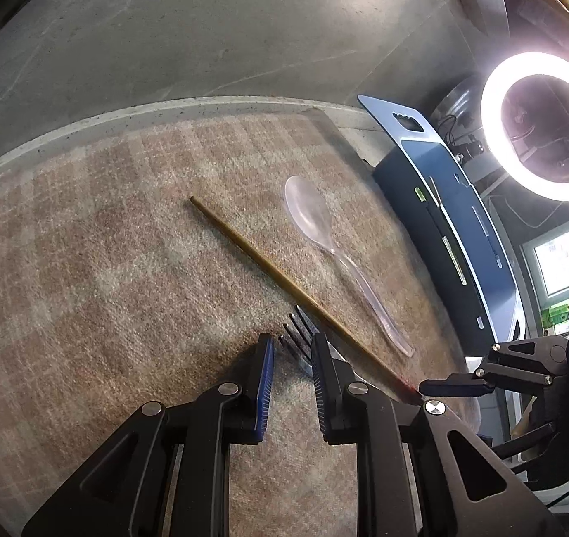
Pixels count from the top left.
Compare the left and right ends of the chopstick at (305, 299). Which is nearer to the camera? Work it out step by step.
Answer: Ends: left (190, 197); right (421, 398)
Axis, right to left (right, down, forward): (-0.74, -0.66, -0.16)
Result: Left.
